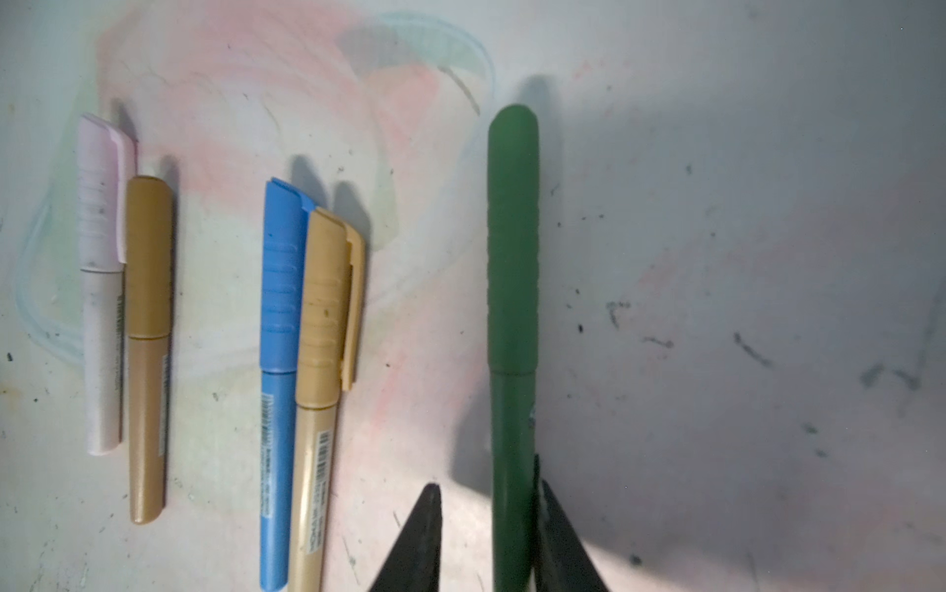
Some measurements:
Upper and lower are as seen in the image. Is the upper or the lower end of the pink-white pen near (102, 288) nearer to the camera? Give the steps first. Ends: upper (102, 117); lower (103, 454)
Axis, lower to upper (right, down, forward): (0.21, -0.97, -0.15)
Result: Upper.
